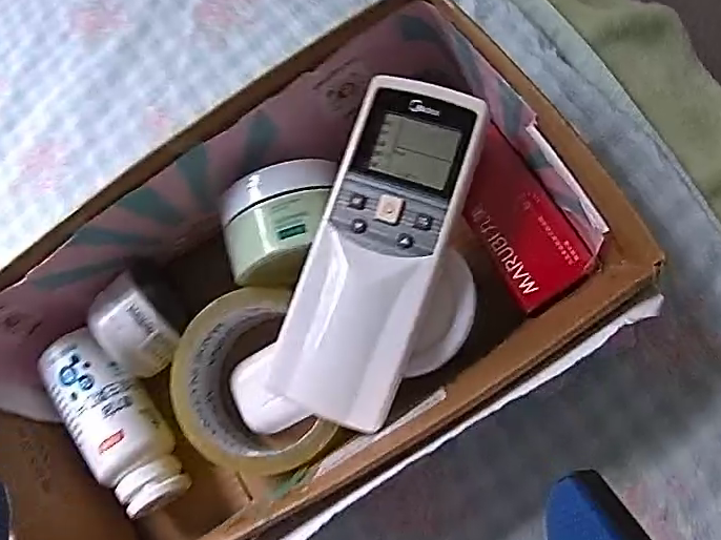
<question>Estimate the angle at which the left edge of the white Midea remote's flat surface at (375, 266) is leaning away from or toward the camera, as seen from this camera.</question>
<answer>11 degrees away.</answer>
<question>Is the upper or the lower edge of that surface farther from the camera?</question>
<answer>Upper.</answer>
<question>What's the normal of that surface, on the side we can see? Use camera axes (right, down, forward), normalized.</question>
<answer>(-0.21, -0.16, -0.96)</answer>
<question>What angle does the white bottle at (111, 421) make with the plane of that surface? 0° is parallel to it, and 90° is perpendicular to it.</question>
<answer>3 degrees.</answer>
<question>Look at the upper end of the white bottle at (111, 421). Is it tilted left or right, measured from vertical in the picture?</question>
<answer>Left.</answer>
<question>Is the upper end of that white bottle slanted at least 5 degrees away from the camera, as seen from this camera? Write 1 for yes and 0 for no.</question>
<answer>1</answer>
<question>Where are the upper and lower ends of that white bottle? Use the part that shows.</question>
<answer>(63, 336) and (162, 505)</answer>
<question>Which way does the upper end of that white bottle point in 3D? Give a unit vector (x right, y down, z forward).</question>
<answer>(-0.59, -0.78, 0.21)</answer>
